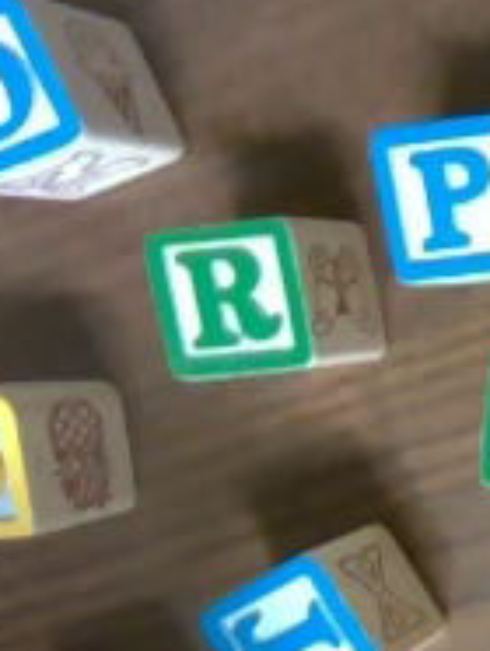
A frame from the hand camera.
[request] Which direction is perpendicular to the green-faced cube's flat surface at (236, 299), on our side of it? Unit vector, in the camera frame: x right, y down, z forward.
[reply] x=-0.53, y=0.07, z=-0.85
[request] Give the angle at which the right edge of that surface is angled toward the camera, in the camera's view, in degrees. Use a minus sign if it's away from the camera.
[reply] 32
